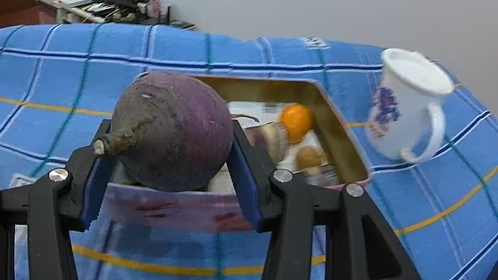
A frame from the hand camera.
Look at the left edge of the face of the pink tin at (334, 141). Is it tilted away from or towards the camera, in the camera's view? Away
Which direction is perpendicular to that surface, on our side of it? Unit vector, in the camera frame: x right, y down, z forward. x=-0.99, y=0.02, z=-0.16
